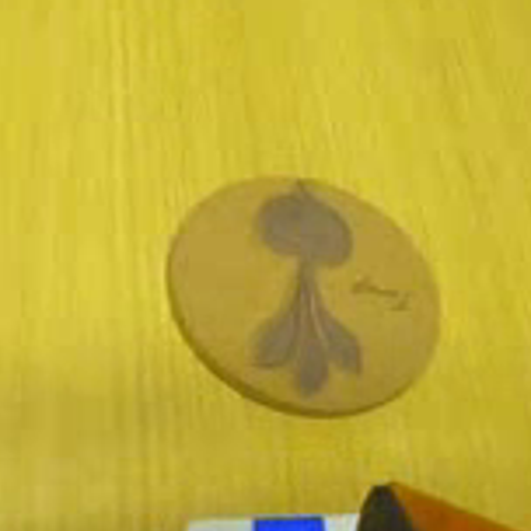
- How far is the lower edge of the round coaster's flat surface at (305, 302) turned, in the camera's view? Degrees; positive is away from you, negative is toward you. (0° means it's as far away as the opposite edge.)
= -33
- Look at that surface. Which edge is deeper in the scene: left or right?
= right
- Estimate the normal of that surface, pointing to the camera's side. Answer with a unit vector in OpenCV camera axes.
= (0.35, -0.53, -0.77)
